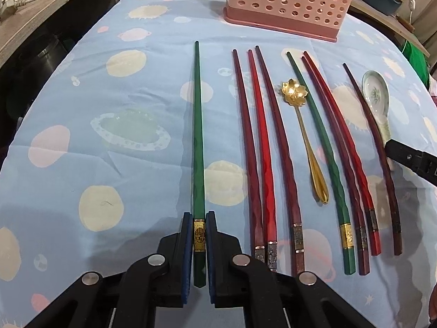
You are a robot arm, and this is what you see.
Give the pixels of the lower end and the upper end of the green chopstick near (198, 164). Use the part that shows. (200, 287) and (196, 41)
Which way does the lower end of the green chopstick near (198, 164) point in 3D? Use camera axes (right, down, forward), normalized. x=0.06, y=0.87, z=-0.48
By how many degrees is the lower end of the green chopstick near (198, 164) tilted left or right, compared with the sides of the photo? right by 1°
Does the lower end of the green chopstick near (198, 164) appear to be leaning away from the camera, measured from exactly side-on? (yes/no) no
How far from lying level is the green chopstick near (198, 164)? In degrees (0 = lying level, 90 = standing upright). 3°
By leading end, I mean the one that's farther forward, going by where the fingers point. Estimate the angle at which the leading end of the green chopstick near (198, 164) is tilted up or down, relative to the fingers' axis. up by 45°
